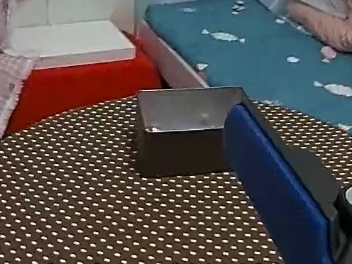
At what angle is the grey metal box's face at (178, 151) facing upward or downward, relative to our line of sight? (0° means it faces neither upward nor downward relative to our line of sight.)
38° down
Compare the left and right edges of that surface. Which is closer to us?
Left
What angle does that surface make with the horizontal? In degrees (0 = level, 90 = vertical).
90°
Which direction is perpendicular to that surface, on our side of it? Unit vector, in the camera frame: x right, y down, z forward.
[0.18, 0.57, -0.81]
